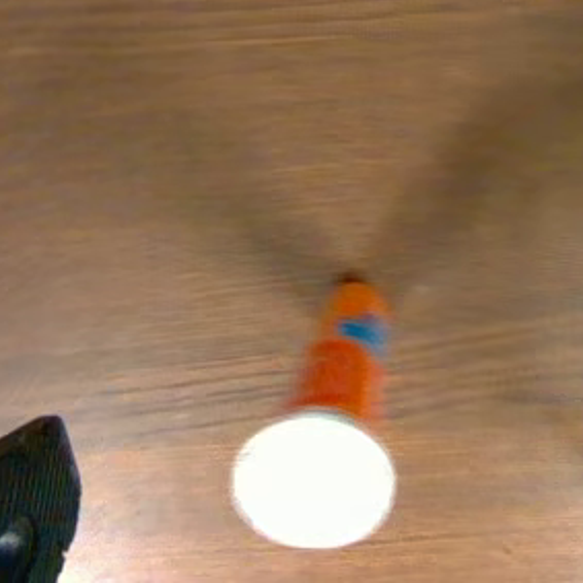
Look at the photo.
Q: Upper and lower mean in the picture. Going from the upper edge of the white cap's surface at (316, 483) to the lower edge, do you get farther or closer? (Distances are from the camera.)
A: Farther
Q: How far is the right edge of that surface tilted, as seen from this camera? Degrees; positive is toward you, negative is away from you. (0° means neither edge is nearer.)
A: 10
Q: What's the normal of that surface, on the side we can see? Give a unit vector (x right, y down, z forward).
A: (-0.19, 0.31, -0.93)
